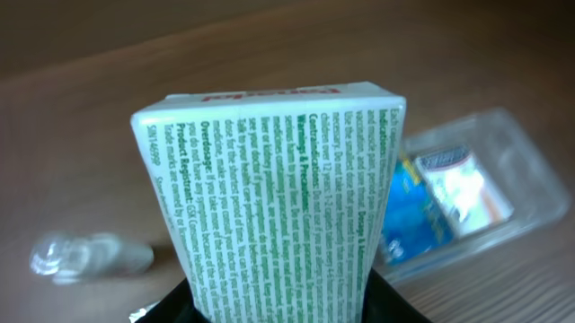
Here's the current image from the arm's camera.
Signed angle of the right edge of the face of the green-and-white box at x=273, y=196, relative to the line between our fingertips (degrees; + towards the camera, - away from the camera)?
-4

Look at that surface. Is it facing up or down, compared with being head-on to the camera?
Down.

